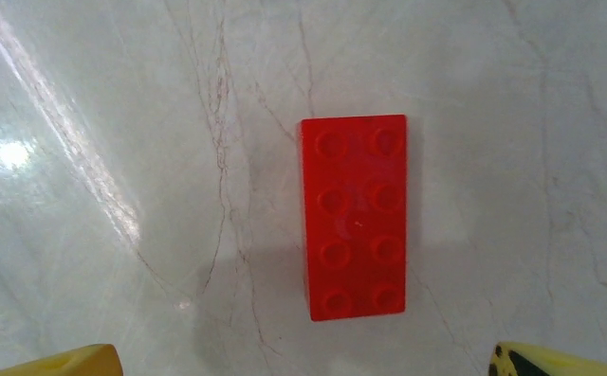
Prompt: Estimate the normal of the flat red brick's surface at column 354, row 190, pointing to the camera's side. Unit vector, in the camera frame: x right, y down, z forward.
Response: [0.10, 0.11, -0.99]

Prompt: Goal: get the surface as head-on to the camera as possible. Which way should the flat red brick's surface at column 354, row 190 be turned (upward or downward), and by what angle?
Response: turn it upward by 7°

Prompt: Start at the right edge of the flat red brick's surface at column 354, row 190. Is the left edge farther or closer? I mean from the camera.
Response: closer

